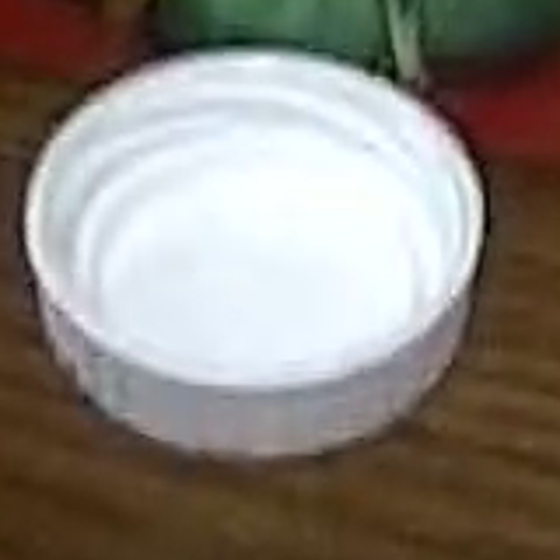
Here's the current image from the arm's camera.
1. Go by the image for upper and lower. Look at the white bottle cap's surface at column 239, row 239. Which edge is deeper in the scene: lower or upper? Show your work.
Normal (right, down, forward): [-0.03, -0.58, -0.81]
Result: upper
